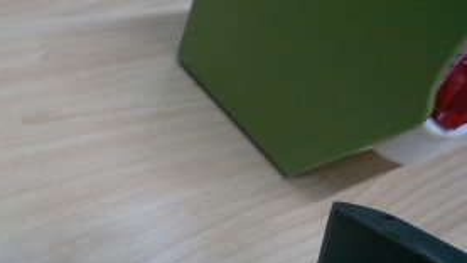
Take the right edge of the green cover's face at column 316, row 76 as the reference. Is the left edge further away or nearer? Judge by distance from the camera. further away
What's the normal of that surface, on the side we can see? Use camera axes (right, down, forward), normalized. [-0.72, 0.19, -0.66]
